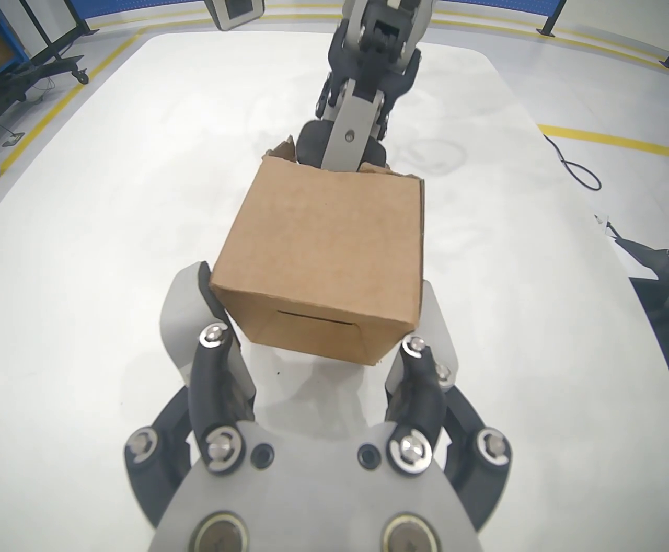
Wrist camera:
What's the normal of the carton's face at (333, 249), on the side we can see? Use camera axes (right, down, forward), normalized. x=0.09, y=-0.49, z=-0.87
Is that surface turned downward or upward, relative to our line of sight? up
